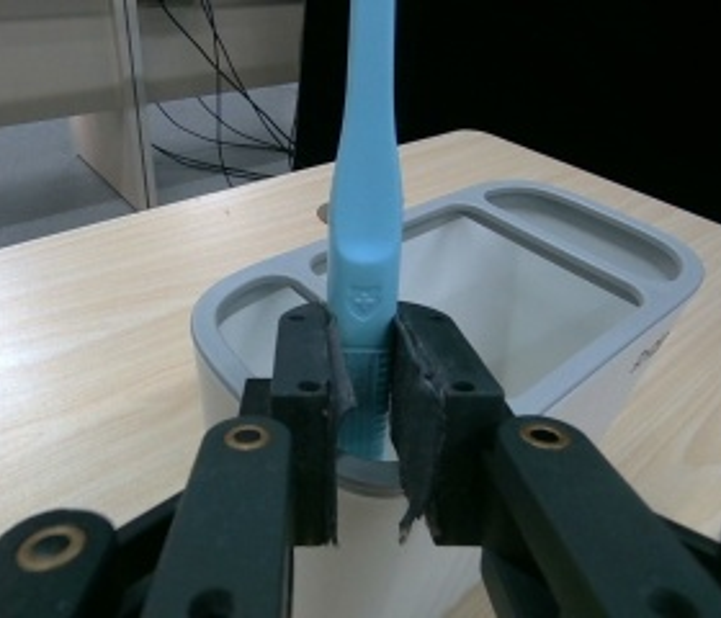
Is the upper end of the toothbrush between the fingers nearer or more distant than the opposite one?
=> Nearer.
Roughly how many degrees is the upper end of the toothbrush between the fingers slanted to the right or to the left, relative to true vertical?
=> 7° to the left.
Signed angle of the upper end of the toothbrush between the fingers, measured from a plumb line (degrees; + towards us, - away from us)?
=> -19
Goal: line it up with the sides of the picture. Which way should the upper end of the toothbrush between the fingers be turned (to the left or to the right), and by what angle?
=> Turn it 1° to the left.
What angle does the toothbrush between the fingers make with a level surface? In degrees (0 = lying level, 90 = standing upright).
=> 70°.
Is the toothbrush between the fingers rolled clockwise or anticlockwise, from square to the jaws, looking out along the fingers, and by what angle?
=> 0°.
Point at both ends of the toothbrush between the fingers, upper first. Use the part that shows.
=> (x=372, y=0) and (x=362, y=457)
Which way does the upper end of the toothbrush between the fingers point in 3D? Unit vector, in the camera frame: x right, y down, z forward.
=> (0.02, -0.96, -0.29)
